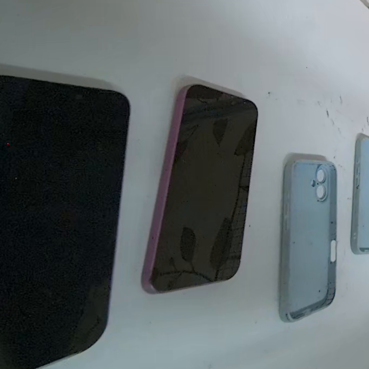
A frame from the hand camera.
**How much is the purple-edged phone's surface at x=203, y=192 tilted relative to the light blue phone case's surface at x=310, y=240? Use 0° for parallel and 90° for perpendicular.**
1°.

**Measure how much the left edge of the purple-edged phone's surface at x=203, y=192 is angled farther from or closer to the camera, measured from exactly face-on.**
Closer to the camera by 41°.

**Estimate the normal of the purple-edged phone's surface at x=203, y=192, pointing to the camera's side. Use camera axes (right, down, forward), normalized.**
(0.63, -0.08, -0.77)

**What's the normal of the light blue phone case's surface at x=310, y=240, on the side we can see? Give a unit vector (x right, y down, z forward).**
(0.64, -0.09, -0.76)

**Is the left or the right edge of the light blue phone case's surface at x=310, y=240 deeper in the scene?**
The right edge.

